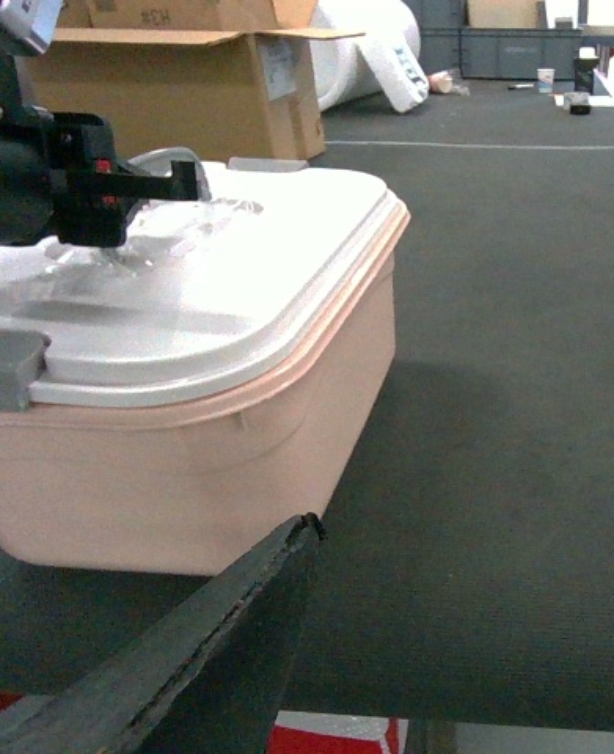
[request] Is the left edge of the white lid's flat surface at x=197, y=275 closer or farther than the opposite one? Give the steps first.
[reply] Normal (right, down, forward): (-0.16, -0.85, -0.50)
Result: Farther
